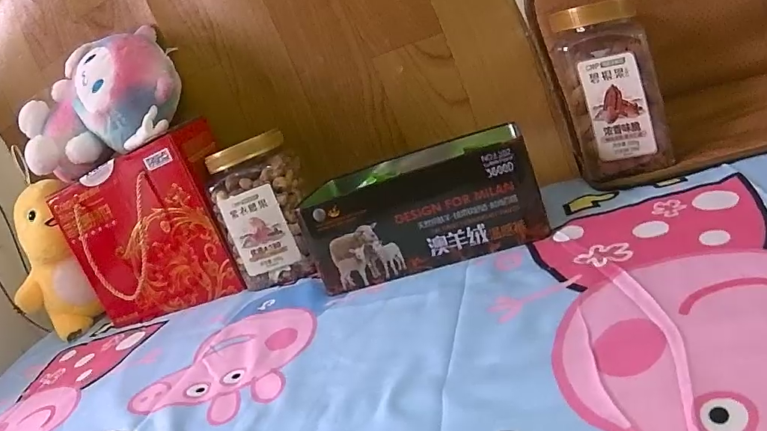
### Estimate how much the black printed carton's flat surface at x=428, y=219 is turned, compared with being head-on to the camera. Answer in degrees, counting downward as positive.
16

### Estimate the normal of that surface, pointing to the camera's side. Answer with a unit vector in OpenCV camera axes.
x=-0.16, y=0.26, z=-0.95

